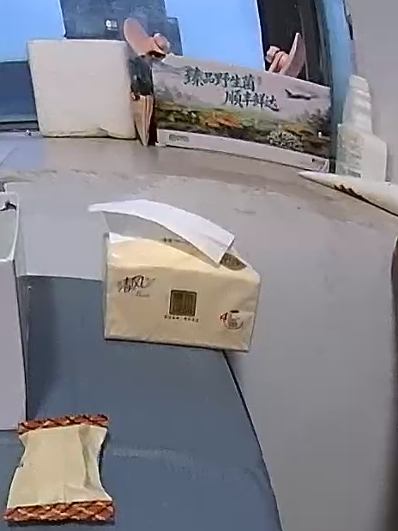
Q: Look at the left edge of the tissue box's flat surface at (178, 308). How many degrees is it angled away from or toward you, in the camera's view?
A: 8 degrees toward
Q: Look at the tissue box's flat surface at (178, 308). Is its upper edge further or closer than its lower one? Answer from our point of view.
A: closer
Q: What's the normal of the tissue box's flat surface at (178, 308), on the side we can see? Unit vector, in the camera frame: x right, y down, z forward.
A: x=0.17, y=0.32, z=-0.93
